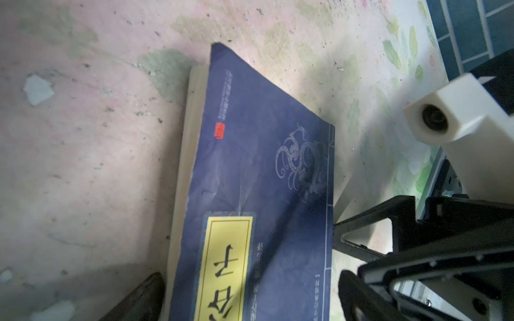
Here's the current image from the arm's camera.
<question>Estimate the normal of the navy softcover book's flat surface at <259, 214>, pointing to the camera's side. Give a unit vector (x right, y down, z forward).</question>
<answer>[0.64, -0.08, -0.77]</answer>
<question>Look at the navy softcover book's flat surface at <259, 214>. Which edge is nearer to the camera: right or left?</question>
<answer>left</answer>
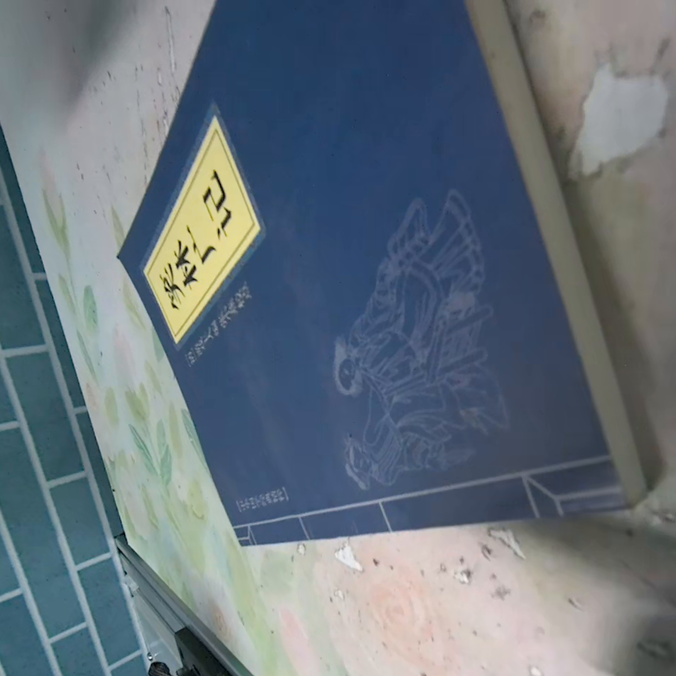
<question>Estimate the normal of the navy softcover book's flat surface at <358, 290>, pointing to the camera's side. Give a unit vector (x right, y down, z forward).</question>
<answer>[-0.79, 0.18, -0.58]</answer>
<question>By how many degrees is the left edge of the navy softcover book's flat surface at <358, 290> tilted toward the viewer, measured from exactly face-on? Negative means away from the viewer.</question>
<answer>-51</answer>
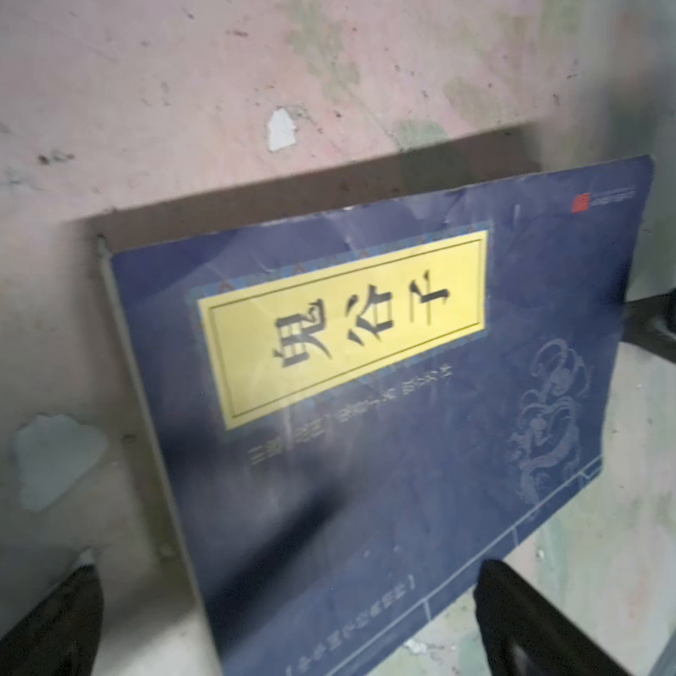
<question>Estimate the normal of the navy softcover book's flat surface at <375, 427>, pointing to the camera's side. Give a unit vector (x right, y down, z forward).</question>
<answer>[0.58, 0.14, -0.80]</answer>
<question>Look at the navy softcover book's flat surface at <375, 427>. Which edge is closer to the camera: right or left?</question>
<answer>left</answer>
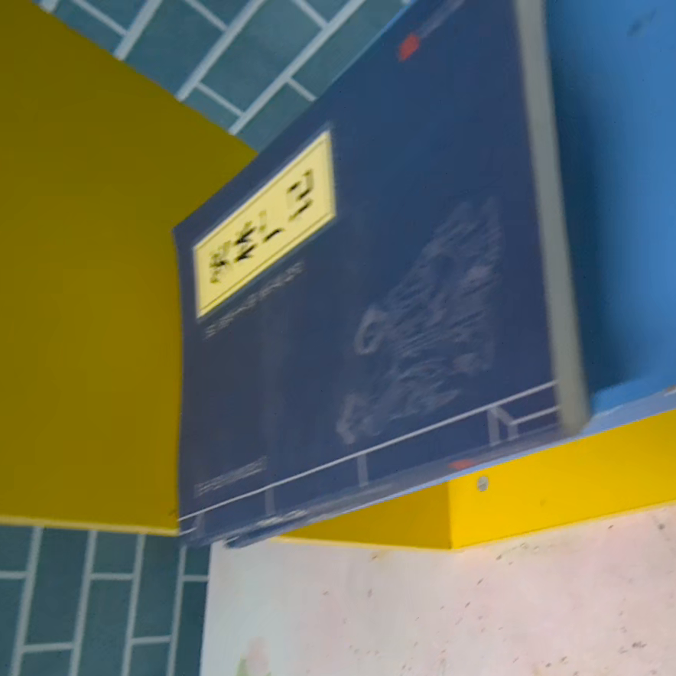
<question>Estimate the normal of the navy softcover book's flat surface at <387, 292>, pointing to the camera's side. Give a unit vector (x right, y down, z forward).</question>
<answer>[-0.80, -0.25, -0.54]</answer>
